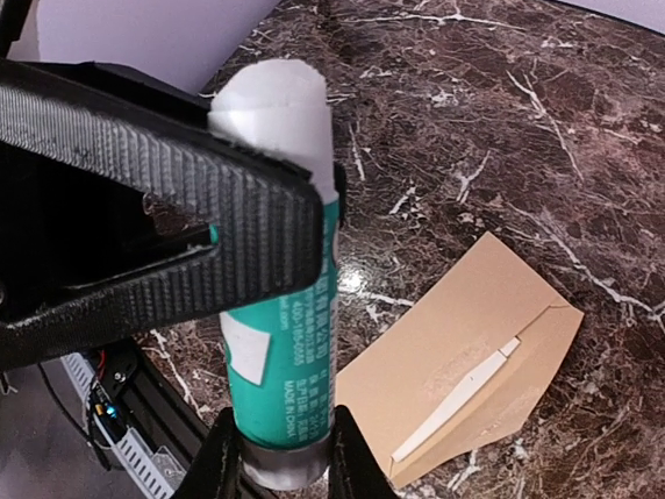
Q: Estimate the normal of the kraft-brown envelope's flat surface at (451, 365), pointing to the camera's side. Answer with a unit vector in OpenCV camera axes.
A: x=-0.34, y=-0.37, z=-0.86
